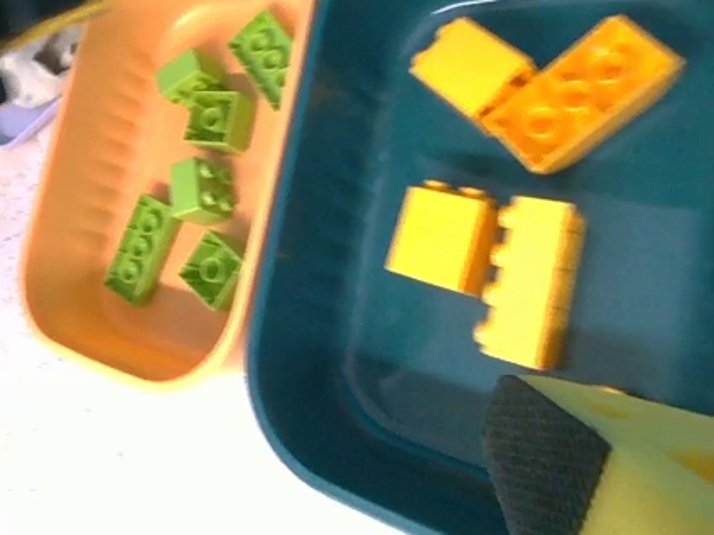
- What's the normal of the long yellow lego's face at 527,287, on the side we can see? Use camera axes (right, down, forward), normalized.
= x=-0.41, y=-0.13, z=-0.90
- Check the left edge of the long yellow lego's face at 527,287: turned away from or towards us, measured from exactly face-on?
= Away
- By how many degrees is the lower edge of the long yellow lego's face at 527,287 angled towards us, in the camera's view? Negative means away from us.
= 6
